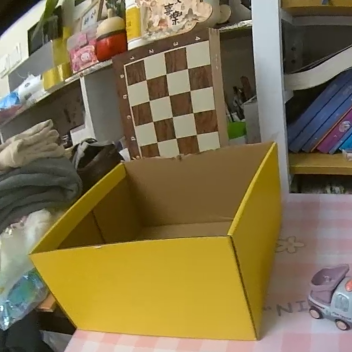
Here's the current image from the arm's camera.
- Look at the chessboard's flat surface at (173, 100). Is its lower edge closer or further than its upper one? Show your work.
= Normal (right, down, forward): [-0.37, 0.38, -0.85]
Result: Further.
